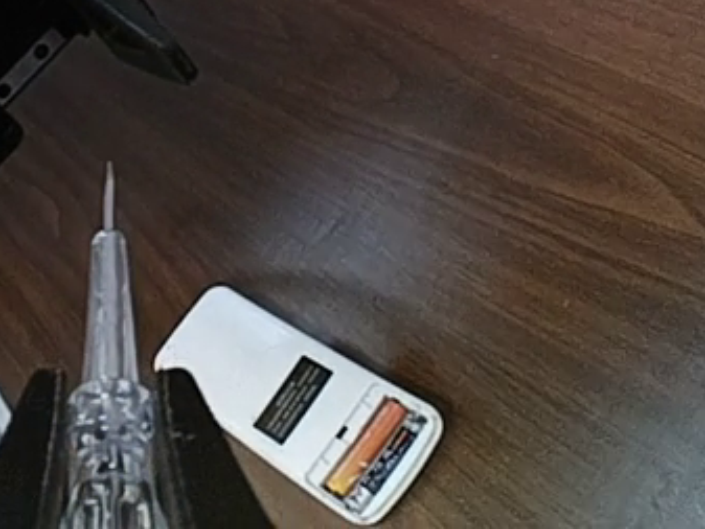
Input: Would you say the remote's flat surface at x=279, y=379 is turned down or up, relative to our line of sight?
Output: up
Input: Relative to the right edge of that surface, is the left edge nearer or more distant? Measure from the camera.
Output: more distant
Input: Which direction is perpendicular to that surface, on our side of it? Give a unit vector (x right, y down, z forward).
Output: [-0.28, -0.40, -0.87]
